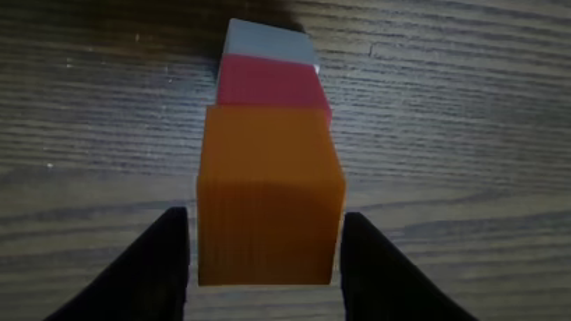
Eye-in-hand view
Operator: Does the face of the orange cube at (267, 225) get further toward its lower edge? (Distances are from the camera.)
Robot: Yes
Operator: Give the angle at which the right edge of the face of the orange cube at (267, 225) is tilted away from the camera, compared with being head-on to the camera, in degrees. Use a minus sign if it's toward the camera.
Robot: 2
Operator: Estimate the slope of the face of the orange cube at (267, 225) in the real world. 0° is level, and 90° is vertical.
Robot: 8°
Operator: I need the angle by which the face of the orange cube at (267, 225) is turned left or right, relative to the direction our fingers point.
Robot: 4° right
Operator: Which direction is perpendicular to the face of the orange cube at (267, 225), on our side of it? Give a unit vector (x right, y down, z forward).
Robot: x=0.07, y=0.47, z=-0.88
